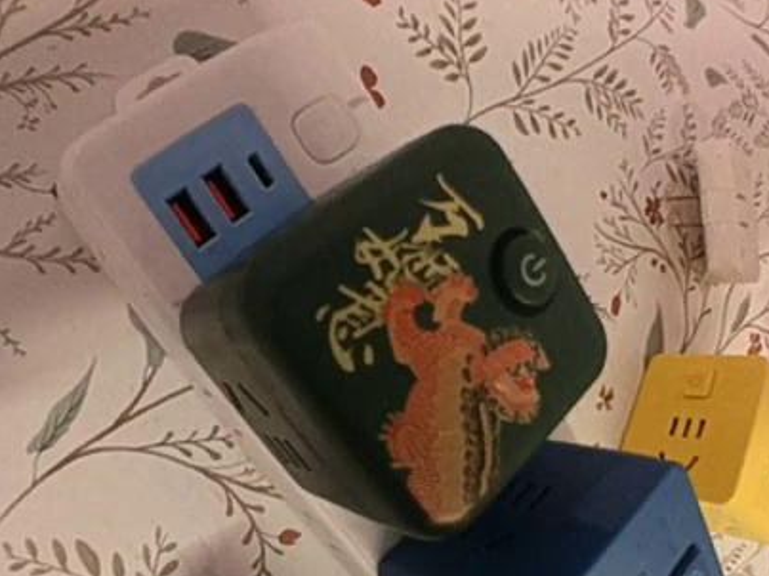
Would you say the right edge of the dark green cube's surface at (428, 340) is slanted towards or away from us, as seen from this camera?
Away.

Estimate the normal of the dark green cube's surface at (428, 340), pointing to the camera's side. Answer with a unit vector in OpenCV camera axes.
x=0.46, y=-0.11, z=-0.88

